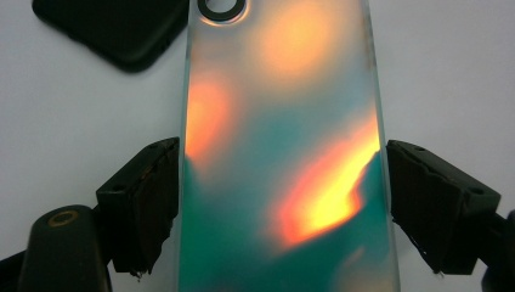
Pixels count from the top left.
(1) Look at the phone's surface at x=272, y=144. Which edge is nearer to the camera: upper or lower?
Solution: Lower.
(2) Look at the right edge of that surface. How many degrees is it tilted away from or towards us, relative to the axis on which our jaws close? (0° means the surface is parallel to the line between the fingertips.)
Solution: Towards by 1 degree.
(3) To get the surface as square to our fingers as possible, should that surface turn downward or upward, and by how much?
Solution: Turn it down by 30 degrees.
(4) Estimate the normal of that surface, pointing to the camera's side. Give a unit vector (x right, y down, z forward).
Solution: (-0.01, -0.22, -0.97)
